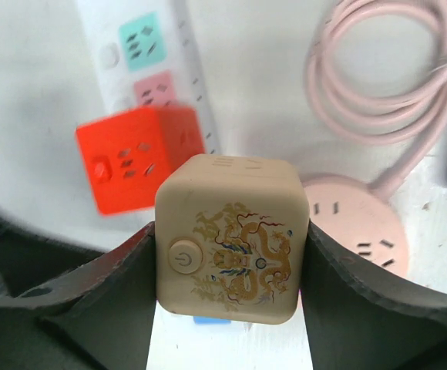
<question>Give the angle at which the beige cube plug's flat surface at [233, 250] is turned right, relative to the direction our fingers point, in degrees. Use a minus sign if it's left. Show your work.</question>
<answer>Normal (right, down, forward): (-0.11, 0.21, -0.97)
Fingers: (0.03, -0.77, 0.64)
Result: -5</answer>
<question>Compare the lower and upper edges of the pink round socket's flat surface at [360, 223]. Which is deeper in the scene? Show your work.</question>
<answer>Normal (right, down, forward): (-0.34, 0.17, -0.93)
Result: Lower</answer>
